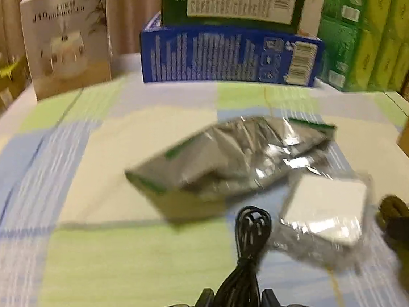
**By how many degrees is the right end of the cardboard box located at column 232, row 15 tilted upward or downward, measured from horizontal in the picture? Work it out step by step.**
Ends: right column 302, row 21; left column 161, row 18
Result: 1 deg down.

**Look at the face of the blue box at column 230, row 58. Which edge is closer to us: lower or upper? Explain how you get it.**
Normal (right, down, forward): (0.07, 0.59, -0.80)
Result: Upper.

